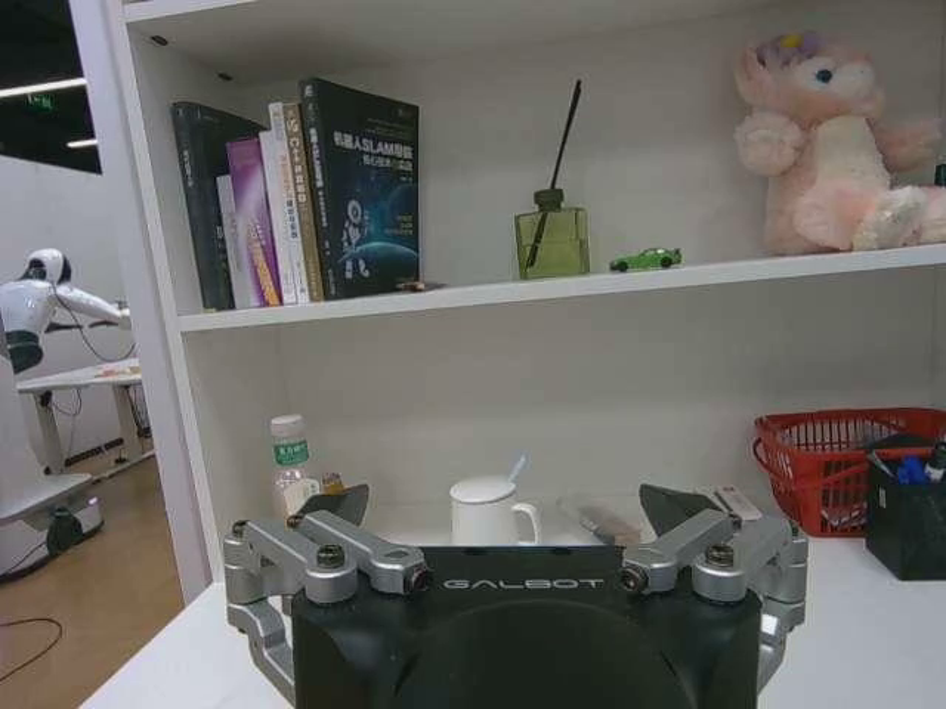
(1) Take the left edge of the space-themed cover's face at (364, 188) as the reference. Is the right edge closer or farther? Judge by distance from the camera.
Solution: farther
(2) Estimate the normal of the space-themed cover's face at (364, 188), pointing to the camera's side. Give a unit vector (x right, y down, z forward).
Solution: (0.88, 0.05, -0.48)
